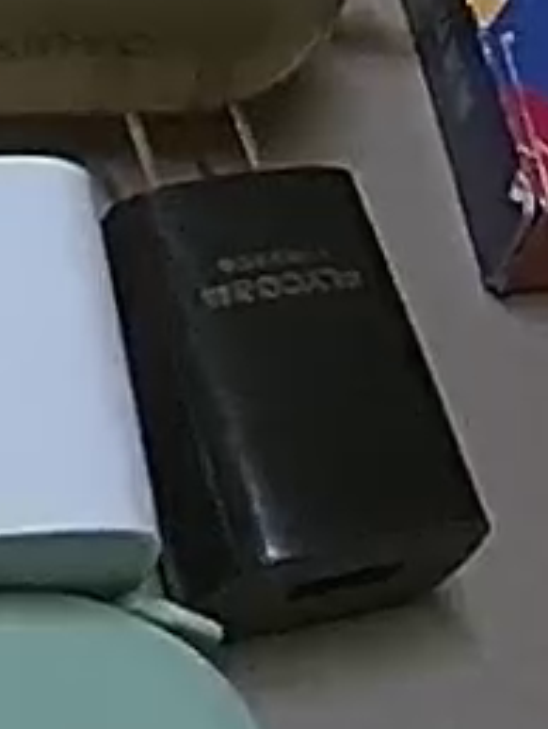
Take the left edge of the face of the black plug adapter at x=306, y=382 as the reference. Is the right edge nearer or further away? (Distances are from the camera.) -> Further away.
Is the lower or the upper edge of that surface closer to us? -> Lower.
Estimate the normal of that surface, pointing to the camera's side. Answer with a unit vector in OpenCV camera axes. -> x=0.35, y=-0.38, z=-0.86
